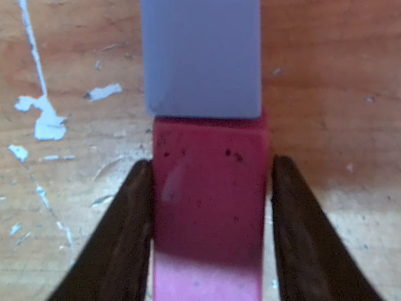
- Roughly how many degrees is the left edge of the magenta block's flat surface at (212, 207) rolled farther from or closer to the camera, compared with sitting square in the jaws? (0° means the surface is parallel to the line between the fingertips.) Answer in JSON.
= {"direction": "farther", "degrees": 4}
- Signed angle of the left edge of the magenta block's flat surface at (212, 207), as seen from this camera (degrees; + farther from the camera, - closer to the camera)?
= 6
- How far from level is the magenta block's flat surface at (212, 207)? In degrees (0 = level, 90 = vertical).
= 3 deg.
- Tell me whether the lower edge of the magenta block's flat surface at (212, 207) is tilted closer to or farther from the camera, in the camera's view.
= Farther.
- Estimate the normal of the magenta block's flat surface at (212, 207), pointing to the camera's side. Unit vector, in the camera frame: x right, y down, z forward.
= (-0.12, 0.48, -0.87)
